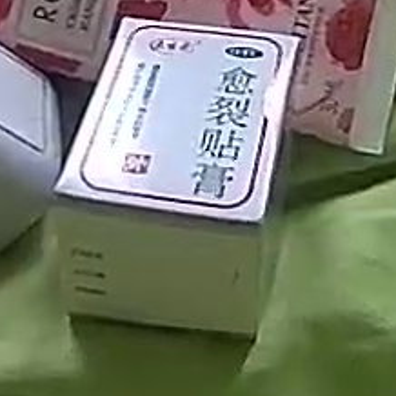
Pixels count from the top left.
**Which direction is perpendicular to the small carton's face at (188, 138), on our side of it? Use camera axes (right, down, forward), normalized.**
(-0.01, -0.64, -0.77)

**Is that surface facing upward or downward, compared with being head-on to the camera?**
Up

